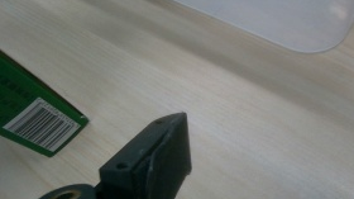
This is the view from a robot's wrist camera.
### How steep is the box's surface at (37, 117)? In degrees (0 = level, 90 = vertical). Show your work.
Normal (right, down, forward): (0.71, 0.42, -0.56)
Up: (-0.28, -0.54, -0.79)
Result: 89 degrees

